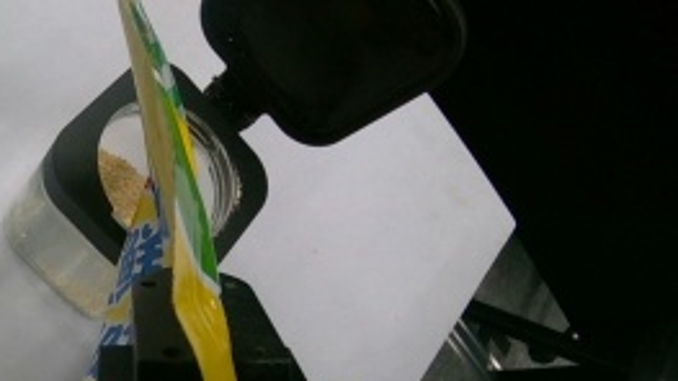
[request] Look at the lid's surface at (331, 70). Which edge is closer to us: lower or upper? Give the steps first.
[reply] Normal (right, down, forward): [-0.35, 0.56, -0.76]
Result: upper
